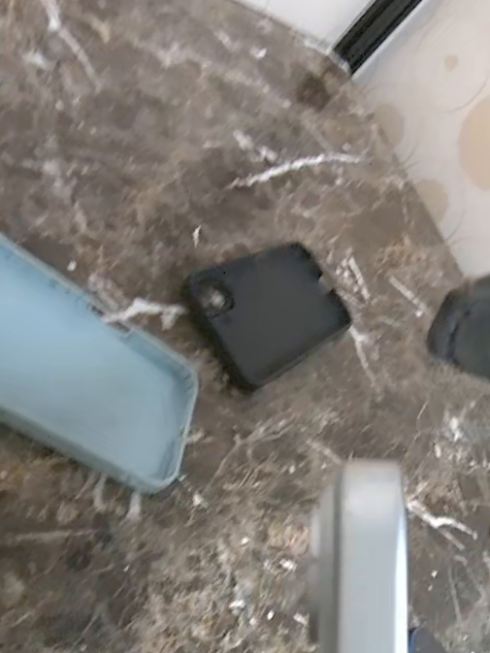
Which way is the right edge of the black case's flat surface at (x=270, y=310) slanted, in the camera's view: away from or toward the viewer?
away
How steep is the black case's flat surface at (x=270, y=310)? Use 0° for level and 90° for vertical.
2 deg
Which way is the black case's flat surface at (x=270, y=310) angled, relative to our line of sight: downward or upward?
up
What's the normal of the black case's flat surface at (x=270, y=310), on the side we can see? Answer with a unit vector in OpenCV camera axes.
x=0.64, y=-0.51, z=-0.58
